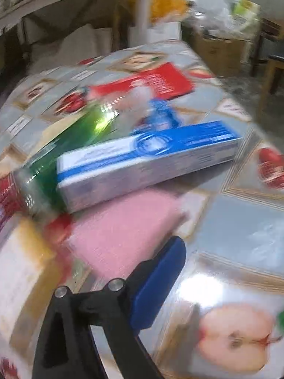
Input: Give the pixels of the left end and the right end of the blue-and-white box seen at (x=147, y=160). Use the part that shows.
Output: (x=58, y=190) and (x=239, y=136)
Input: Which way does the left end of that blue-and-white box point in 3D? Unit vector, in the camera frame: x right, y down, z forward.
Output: [-0.93, 0.31, -0.21]
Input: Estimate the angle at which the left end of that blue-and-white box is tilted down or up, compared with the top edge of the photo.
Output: down by 17°
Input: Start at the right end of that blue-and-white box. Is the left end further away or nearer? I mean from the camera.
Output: nearer
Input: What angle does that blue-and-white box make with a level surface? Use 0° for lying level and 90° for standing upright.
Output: 12°
